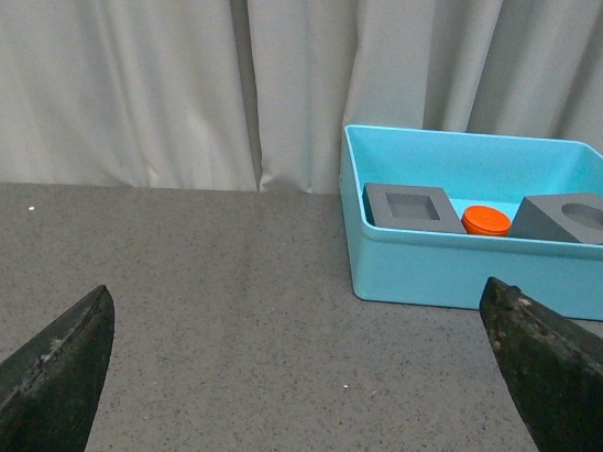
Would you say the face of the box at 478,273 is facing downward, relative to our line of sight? Yes.
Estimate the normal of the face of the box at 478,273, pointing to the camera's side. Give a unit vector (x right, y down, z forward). (-0.02, 0.66, -0.75)
